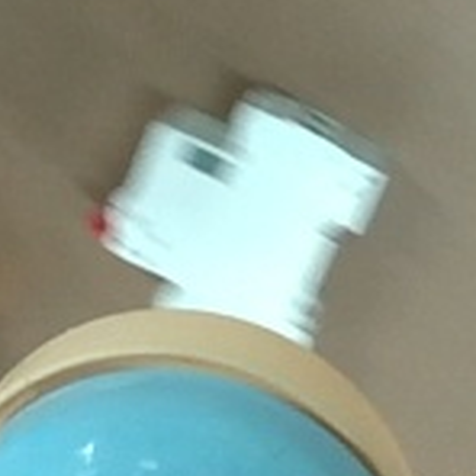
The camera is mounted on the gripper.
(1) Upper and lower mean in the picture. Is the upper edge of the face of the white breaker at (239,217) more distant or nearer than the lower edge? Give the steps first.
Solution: Normal (right, down, forward): (-0.16, 0.26, -0.95)
Result: nearer
